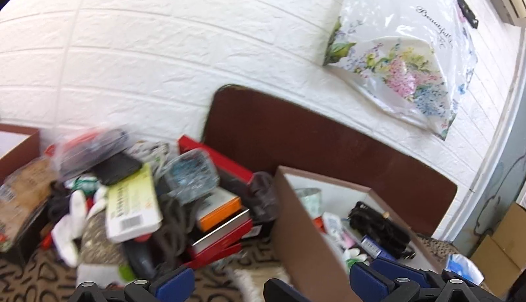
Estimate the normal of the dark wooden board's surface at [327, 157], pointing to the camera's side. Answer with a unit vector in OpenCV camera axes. x=0.21, y=0.32, z=-0.92
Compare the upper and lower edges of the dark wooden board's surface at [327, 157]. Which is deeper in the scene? Lower
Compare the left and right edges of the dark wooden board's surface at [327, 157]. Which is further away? Right
